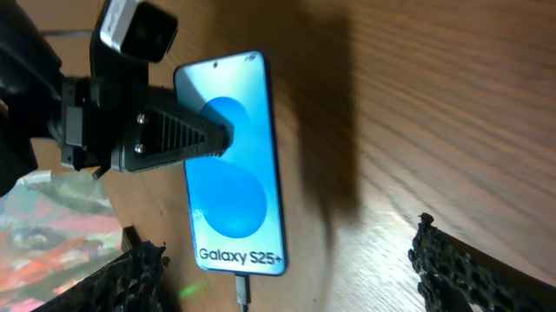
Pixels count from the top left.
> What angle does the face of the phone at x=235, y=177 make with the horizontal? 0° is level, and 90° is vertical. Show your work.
Normal (right, down, forward): [-0.32, 0.14, -0.94]
Up: [-0.71, 0.09, -0.70]
Result: 26 degrees
